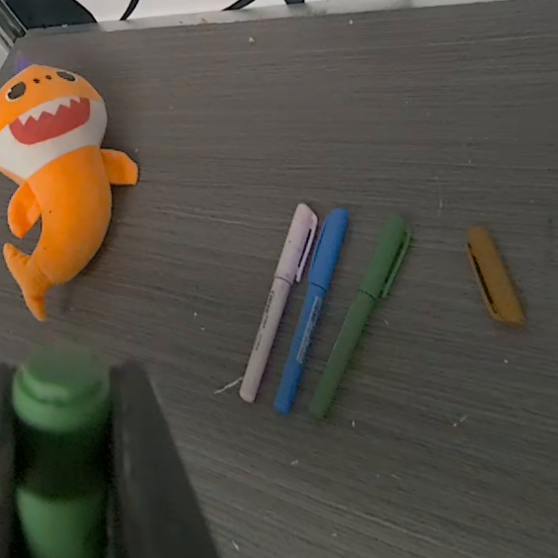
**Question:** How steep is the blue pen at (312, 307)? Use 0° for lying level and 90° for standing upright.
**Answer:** 2 deg.

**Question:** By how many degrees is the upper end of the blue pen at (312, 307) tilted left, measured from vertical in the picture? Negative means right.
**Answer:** -16

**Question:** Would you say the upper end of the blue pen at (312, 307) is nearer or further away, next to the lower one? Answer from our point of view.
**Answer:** Further away.

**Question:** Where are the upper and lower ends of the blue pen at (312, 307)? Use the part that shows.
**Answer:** (340, 207) and (282, 413)

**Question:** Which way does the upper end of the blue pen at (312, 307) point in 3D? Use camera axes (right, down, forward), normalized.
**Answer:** (0.34, -0.89, 0.29)

